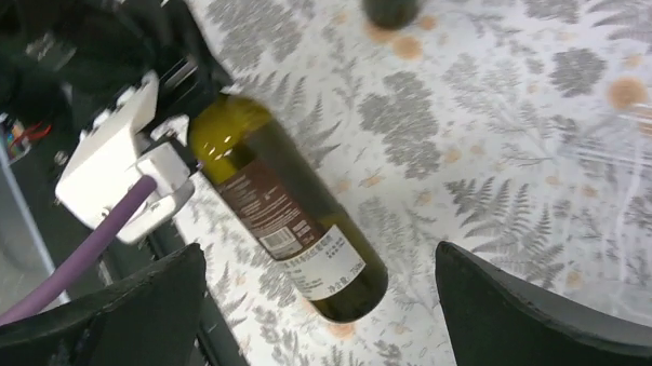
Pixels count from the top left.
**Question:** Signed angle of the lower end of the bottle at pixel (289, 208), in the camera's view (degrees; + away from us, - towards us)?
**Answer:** 14

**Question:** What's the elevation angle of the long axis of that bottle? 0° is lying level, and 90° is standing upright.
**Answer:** 24 degrees

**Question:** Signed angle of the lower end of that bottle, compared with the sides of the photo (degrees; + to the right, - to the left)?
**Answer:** 37

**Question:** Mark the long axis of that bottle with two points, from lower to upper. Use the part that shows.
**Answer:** (367, 312) and (210, 101)

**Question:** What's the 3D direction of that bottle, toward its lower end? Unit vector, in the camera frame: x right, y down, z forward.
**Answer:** (0.56, 0.80, 0.22)

